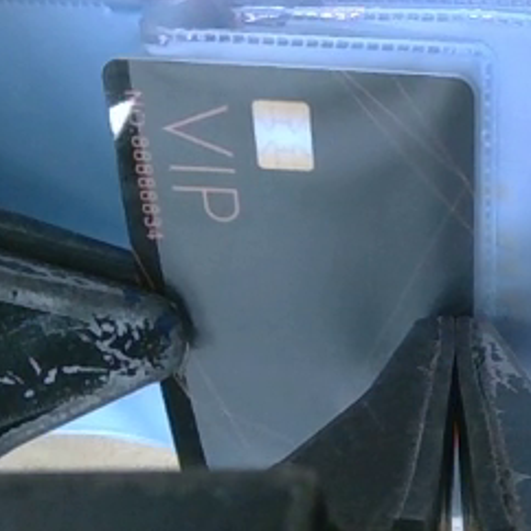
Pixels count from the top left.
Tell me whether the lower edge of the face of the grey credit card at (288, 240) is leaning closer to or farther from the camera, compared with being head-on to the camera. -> farther from the camera
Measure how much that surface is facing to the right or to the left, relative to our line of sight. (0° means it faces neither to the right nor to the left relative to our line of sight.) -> 26° to the left
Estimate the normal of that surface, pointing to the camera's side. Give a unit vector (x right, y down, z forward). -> x=-0.39, y=0.52, z=-0.76
